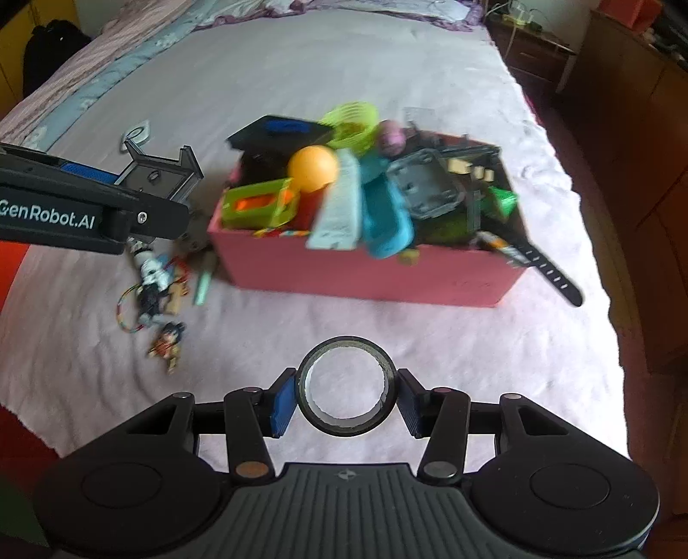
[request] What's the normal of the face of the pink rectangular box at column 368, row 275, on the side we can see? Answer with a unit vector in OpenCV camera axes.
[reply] [-0.08, 0.85, -0.52]
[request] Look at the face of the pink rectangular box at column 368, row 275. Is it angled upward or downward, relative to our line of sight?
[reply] Down.
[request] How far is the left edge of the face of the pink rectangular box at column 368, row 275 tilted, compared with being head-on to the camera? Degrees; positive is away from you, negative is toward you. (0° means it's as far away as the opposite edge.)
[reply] 5
